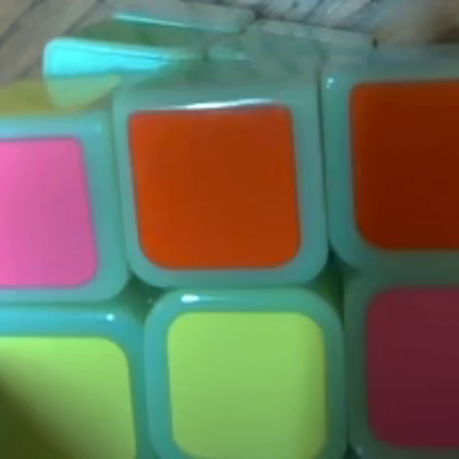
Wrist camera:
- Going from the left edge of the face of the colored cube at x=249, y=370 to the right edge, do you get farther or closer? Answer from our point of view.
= closer
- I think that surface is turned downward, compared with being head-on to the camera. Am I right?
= yes
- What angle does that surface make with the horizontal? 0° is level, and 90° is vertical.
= 6°
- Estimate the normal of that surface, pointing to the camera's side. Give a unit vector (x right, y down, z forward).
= x=-0.16, y=0.37, z=-0.91
